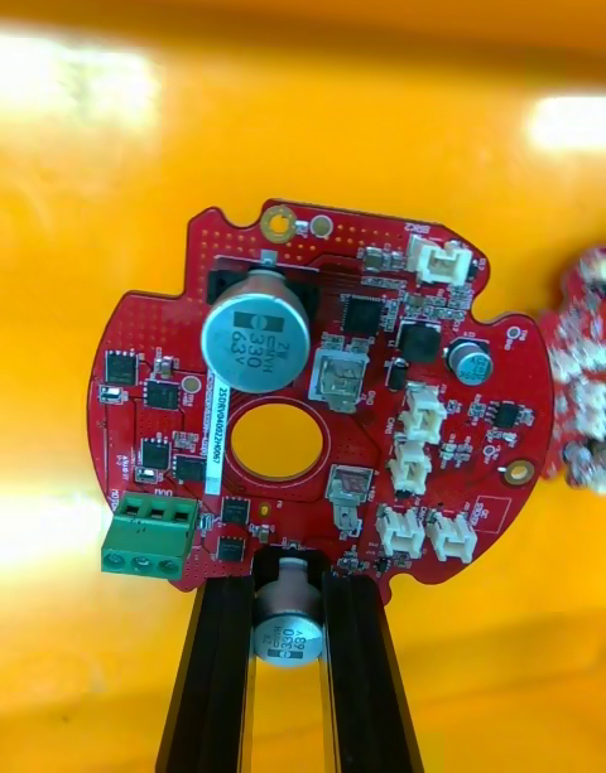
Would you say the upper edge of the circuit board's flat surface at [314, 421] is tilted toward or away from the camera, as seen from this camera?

Toward

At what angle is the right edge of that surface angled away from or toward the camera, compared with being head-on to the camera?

10° away

